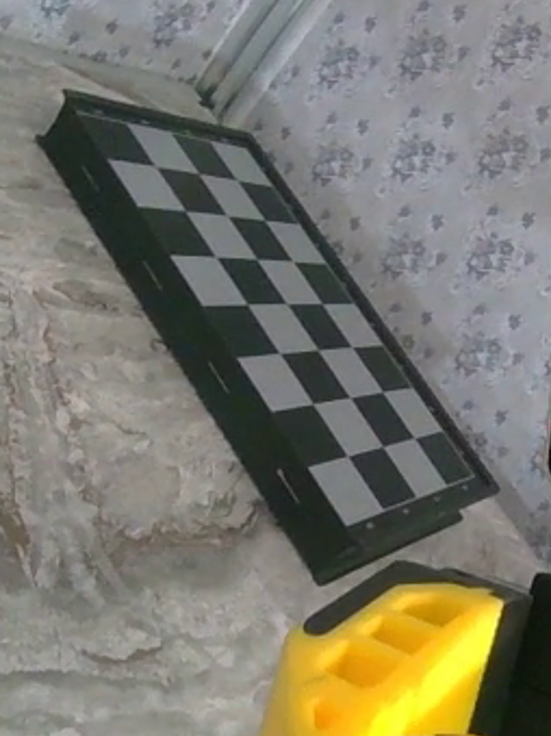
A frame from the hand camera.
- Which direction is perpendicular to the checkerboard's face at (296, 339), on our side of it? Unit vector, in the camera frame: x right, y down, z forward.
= [0.57, -0.62, -0.54]
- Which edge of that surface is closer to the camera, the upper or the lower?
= the lower edge
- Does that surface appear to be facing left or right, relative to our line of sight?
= right
